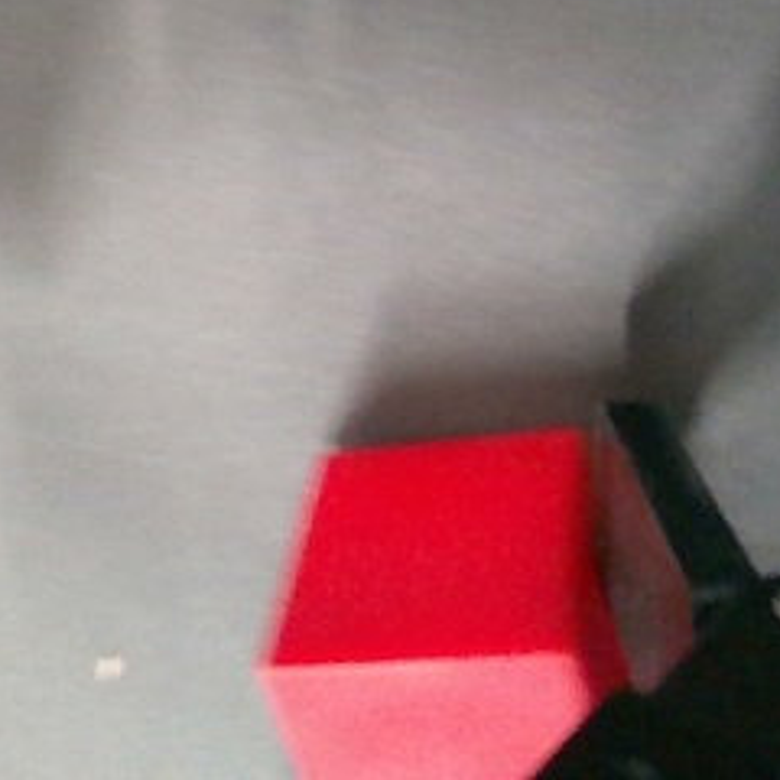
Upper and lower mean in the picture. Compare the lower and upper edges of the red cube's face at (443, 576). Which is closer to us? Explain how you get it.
Normal (right, down, forward): x=-0.23, y=-0.80, z=-0.55
Result: the lower edge
